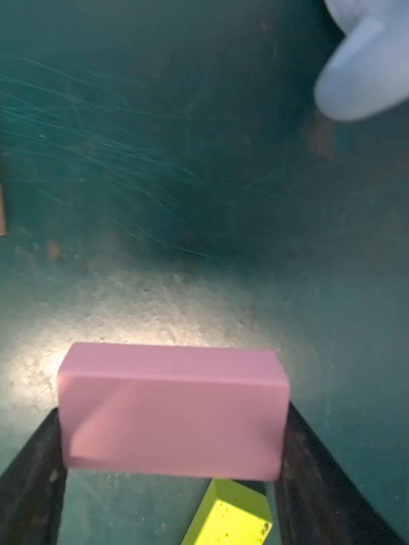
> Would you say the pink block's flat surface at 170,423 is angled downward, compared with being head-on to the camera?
yes
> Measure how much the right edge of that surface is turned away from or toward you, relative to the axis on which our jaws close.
toward me by 2 degrees
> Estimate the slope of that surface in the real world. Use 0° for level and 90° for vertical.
6 degrees
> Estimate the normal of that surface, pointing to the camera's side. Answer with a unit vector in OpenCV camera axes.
(0.11, 0.34, -0.94)
